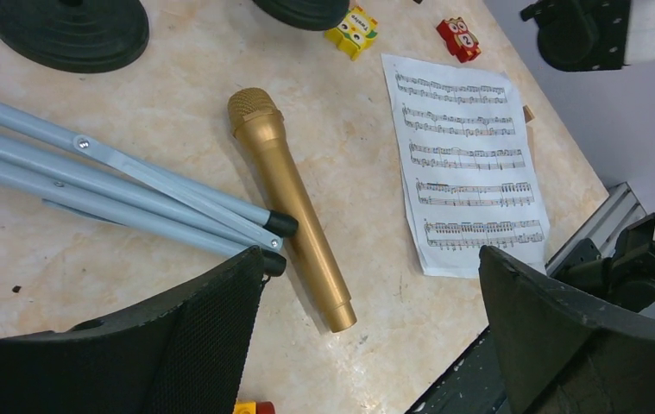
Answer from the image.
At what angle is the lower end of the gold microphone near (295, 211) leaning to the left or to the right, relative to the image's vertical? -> 23 deg to the right.
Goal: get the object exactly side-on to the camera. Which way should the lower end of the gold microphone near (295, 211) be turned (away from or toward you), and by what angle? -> Turn it 7 deg away from me.
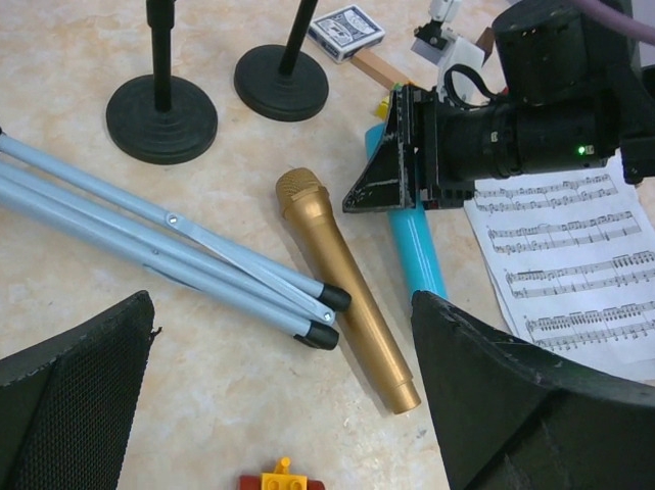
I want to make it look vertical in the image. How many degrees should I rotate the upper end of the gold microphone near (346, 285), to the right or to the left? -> Turn it 26 deg to the right.
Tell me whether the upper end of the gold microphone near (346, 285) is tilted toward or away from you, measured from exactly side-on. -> Away from me.
